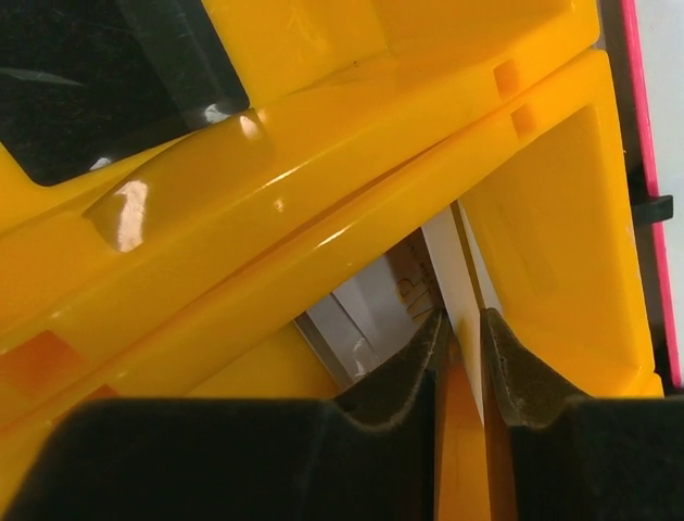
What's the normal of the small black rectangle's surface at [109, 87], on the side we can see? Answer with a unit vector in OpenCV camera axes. [0.44, 0.20, -0.87]
